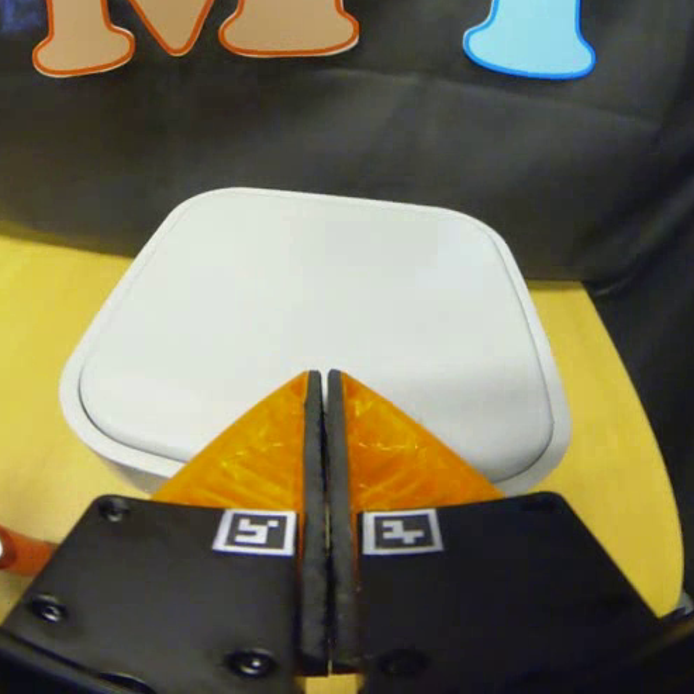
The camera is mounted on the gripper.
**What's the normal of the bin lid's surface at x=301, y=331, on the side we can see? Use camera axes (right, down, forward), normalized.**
(0.12, -0.57, -0.81)

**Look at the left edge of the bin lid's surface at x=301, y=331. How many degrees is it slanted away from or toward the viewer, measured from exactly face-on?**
4 deg toward

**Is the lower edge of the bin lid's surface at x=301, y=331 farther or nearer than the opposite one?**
nearer

